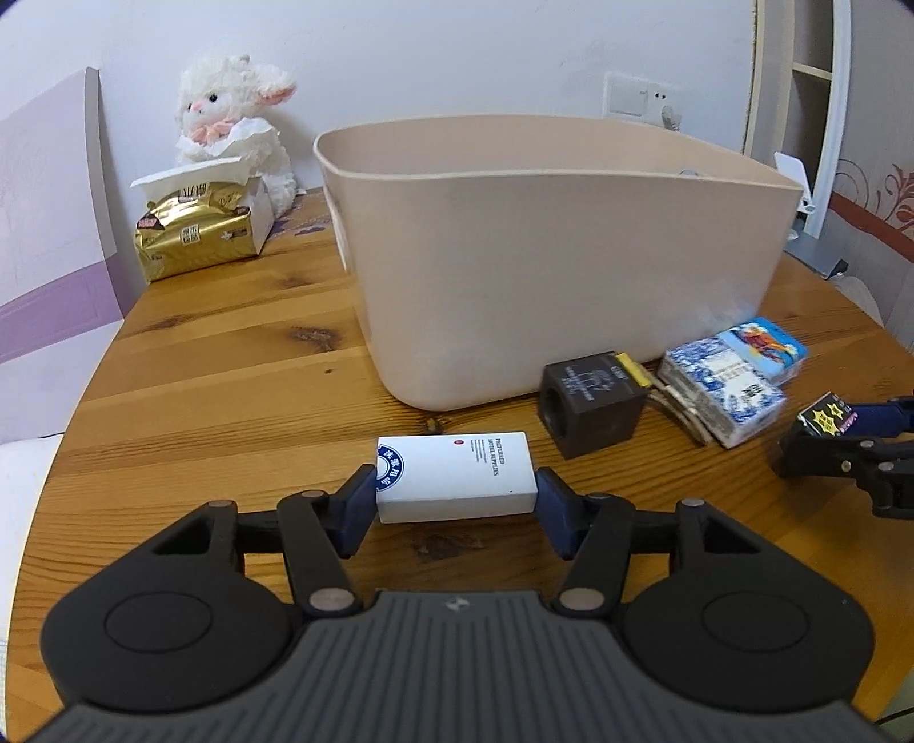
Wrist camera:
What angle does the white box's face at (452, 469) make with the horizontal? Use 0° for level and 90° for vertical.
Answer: 4°
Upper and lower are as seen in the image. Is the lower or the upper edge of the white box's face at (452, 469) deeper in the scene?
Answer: Upper
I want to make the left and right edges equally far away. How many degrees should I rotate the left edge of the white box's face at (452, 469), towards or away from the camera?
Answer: Turn it towards the camera by 4°
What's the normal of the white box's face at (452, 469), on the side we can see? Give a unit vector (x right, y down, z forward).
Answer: x=-0.05, y=-0.72, z=-0.69
